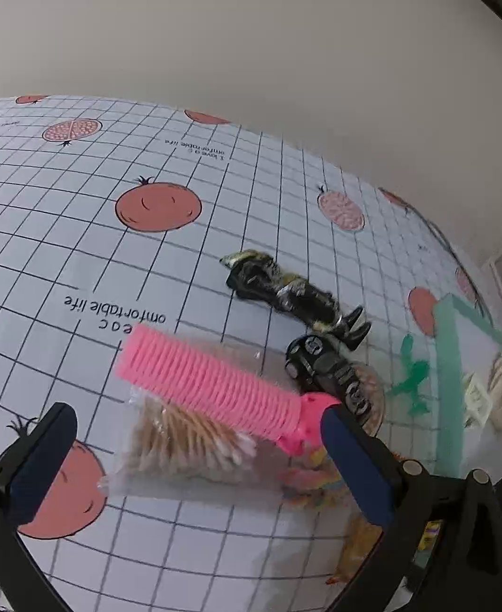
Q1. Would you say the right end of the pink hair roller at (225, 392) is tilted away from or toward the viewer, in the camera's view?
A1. away

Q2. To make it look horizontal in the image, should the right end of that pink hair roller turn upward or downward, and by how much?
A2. turn it up by 24 deg

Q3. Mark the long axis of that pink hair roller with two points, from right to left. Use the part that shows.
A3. (326, 435) and (125, 344)

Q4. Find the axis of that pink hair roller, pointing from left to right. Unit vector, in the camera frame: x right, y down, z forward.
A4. (0.85, 0.46, 0.25)

